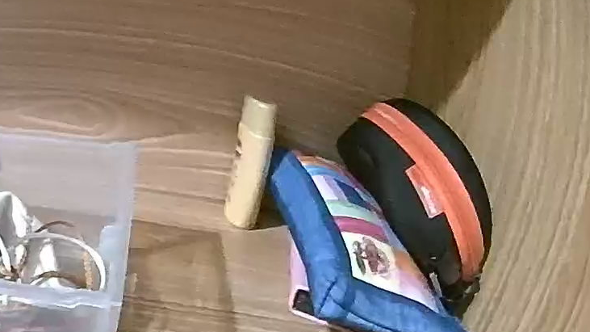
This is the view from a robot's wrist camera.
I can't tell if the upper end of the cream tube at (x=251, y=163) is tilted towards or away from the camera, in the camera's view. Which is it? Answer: Towards
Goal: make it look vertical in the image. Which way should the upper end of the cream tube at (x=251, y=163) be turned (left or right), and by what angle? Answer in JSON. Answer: {"turn": "left", "degrees": 10}
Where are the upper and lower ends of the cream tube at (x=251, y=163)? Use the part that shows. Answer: (x=261, y=98) and (x=237, y=228)
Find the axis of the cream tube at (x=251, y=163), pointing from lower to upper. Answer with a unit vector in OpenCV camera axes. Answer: (0.25, -0.92, -0.30)
